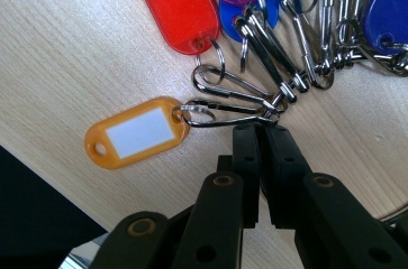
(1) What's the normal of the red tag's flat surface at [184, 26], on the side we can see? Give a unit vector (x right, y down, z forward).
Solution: x=-0.16, y=0.35, z=-0.92
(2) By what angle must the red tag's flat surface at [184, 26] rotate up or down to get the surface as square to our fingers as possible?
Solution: turn it up by 2°
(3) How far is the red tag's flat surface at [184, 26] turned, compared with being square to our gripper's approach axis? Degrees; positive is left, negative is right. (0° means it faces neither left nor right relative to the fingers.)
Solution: 2
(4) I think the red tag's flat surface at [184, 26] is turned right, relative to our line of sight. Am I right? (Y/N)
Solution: N
